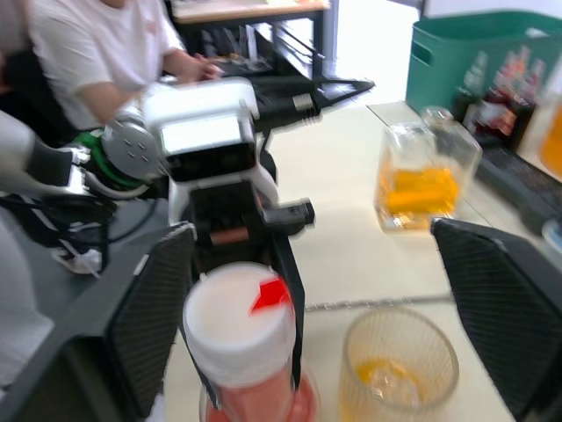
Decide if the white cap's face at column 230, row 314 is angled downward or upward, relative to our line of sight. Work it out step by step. Normal (right, down, forward): [-0.01, -0.76, -0.65]
Result: Up
